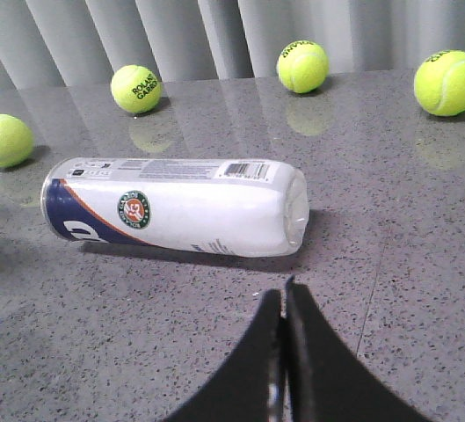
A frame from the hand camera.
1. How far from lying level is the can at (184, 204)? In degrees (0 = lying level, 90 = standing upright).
0°.
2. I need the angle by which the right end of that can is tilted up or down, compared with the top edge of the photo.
4° down.
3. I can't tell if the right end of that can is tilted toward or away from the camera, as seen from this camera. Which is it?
Toward the camera.
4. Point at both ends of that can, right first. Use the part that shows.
(309, 212) and (41, 195)
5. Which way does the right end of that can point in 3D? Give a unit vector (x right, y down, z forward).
x=0.88, y=0.06, z=-0.47
